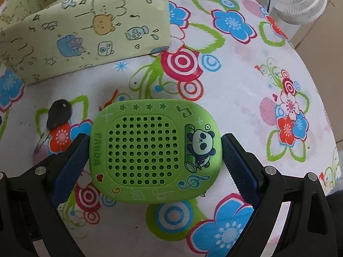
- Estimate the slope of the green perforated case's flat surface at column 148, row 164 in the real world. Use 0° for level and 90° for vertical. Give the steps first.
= Normal (right, down, forward): (0.08, -0.22, -0.97)
Up: (0.10, -0.24, -0.97)
Result: 2°.
